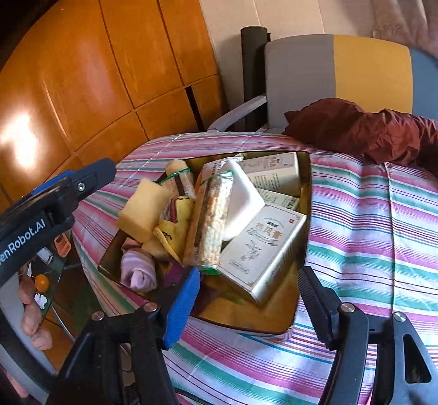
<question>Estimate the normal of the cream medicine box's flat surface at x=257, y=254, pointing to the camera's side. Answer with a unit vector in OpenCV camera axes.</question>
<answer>(-0.32, -0.69, -0.65)</answer>
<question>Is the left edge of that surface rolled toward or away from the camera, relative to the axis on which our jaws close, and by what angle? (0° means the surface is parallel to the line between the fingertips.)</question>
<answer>away from the camera by 12°</answer>
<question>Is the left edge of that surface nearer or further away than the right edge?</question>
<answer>further away</answer>
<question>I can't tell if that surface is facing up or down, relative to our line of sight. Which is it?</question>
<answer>up</answer>
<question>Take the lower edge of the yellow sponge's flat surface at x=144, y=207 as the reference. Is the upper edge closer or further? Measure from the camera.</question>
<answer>further</answer>
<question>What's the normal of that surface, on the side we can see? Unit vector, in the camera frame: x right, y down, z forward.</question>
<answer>(0.55, -0.37, -0.75)</answer>
